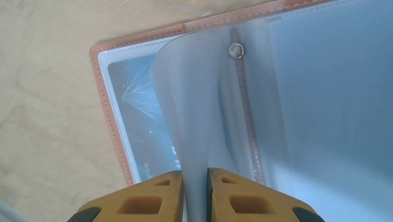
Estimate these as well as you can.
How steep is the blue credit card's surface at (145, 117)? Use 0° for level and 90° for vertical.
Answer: 2°
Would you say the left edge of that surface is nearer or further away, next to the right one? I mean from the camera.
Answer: further away
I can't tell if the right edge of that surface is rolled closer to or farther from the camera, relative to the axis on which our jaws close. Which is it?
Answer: closer
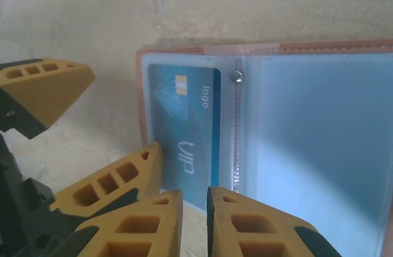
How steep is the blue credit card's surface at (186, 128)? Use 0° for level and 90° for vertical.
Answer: 2°
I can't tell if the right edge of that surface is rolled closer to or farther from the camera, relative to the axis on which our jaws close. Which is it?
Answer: closer
